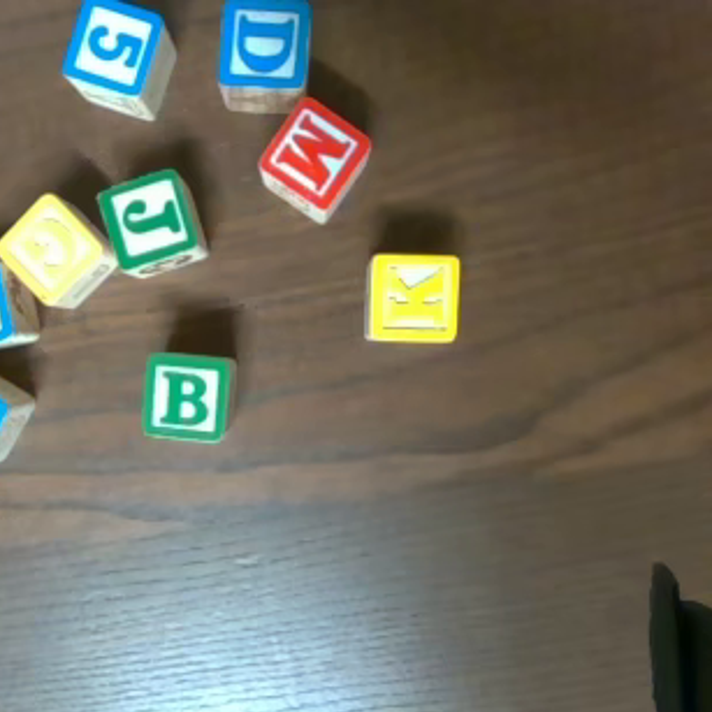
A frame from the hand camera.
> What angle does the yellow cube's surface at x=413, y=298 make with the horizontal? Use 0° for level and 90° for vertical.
3°.
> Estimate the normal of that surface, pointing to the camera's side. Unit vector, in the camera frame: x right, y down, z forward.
[0.03, 0.03, -1.00]
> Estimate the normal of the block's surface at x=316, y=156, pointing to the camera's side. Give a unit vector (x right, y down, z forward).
[0.06, 0.01, -1.00]
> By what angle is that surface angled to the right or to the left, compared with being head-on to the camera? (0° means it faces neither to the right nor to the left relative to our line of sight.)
0°.
